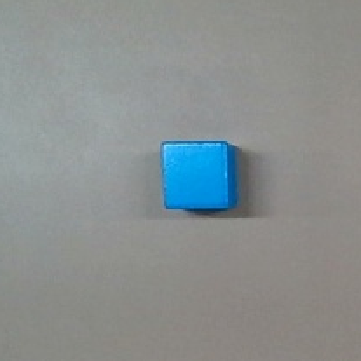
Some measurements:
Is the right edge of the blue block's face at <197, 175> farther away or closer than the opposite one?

Closer.

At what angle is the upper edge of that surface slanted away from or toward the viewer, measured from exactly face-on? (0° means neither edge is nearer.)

0°.

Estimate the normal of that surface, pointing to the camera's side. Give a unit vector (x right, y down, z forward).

[-0.19, 0.00, -0.98]

